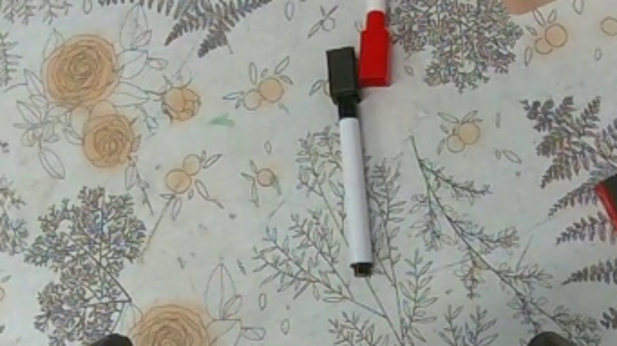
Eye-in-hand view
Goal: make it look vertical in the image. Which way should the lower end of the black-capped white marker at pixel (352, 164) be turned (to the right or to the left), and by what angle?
turn it to the left by 5°
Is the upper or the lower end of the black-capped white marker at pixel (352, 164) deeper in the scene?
the upper end
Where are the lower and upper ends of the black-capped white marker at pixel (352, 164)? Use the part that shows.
(362, 276) and (342, 48)
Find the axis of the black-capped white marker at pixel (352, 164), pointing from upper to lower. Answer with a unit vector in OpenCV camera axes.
(0.07, 0.95, -0.30)
